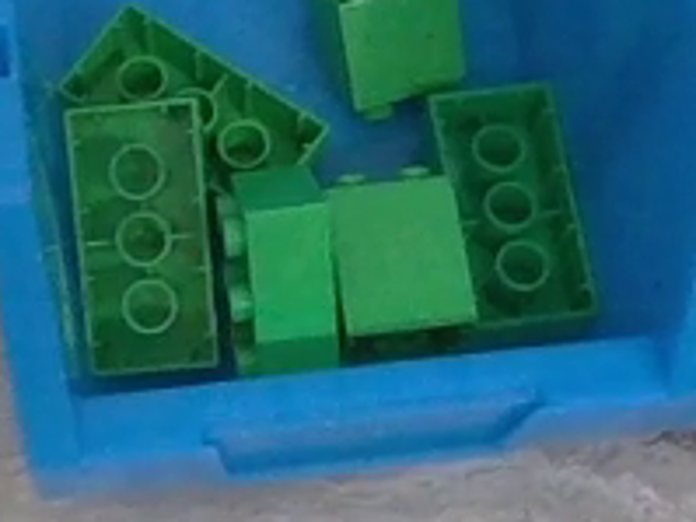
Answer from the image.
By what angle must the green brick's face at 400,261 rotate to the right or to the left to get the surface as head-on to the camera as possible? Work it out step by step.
Normal (right, down, forward): [0.13, -0.37, -0.92]
Result: turn it 10° to the left

